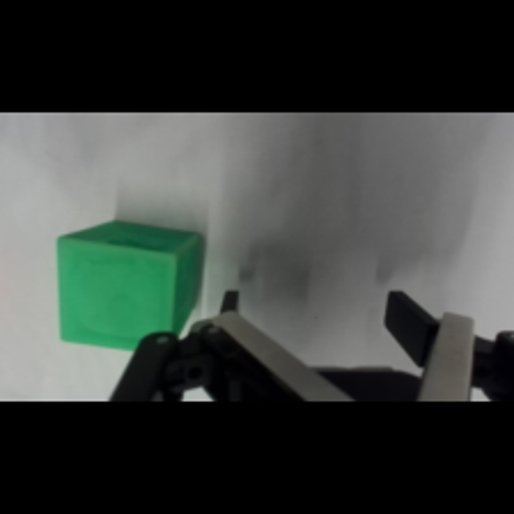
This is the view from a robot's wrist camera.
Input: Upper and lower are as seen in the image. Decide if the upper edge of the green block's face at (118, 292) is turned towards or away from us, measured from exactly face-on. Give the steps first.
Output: Normal (right, down, forward): x=-0.03, y=0.23, z=-0.97
Result: Towards
